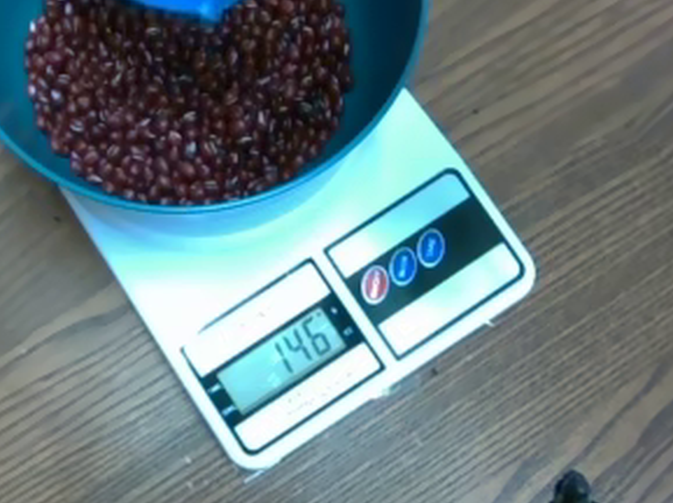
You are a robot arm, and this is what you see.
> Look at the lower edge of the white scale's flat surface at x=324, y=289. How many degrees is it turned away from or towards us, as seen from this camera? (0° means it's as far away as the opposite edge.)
towards by 7°
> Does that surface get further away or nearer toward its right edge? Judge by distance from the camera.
further away
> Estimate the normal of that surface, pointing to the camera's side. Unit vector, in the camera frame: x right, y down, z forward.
[0.17, -0.17, -0.97]
